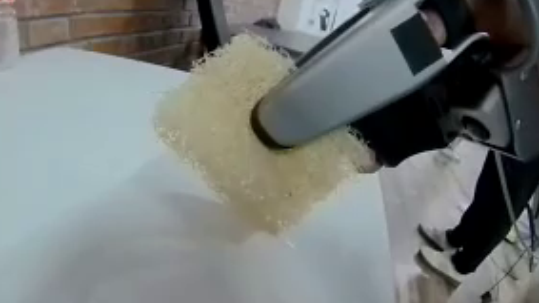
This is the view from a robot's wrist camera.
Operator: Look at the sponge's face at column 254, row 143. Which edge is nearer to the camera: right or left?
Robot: the left edge
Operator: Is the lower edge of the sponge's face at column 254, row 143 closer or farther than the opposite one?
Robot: closer
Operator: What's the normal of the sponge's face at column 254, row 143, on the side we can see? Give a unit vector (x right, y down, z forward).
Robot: [0.43, -0.11, -0.90]
